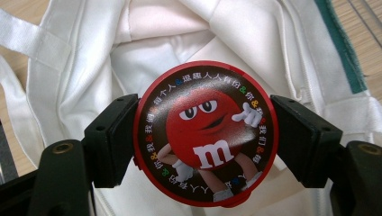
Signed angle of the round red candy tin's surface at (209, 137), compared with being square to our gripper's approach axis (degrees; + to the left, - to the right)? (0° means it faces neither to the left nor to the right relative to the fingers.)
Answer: 0
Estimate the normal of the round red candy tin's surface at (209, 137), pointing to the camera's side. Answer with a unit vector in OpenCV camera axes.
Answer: [0.00, -0.13, -0.99]
